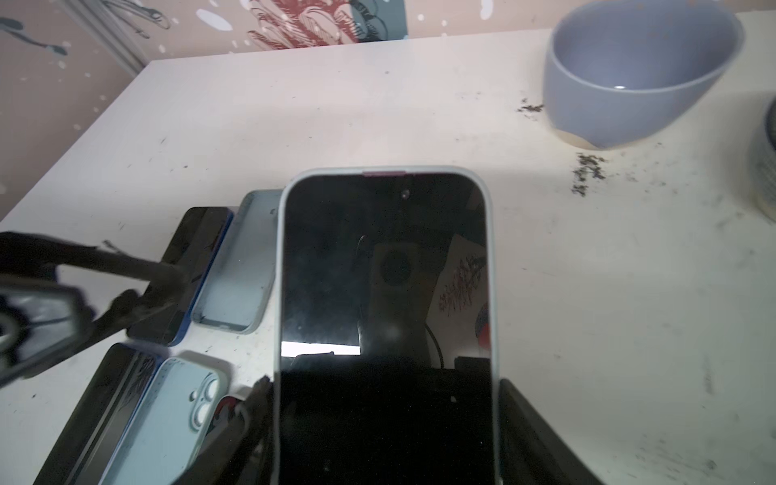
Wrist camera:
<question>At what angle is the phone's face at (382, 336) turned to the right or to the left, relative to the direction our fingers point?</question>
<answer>to the left by 1 degree</answer>
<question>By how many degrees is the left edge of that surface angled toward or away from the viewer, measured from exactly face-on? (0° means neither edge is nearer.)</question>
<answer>away from the viewer by 1 degree</answer>
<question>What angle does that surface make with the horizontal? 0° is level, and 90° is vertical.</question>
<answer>26 degrees</answer>
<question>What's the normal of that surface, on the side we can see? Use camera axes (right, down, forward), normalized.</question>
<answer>(-0.01, -0.09, -1.00)</answer>
